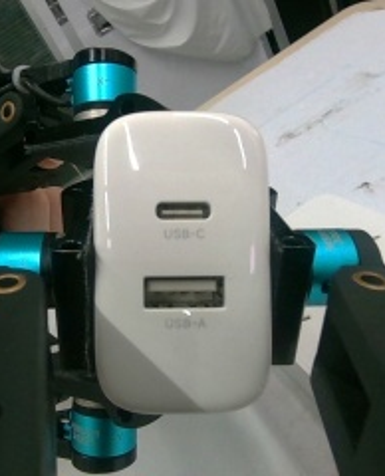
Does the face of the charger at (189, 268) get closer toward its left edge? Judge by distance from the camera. Yes
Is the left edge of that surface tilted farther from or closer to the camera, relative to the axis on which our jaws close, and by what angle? 2 degrees closer
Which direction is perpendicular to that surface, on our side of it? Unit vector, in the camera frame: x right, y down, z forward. [0.19, 0.01, -0.98]
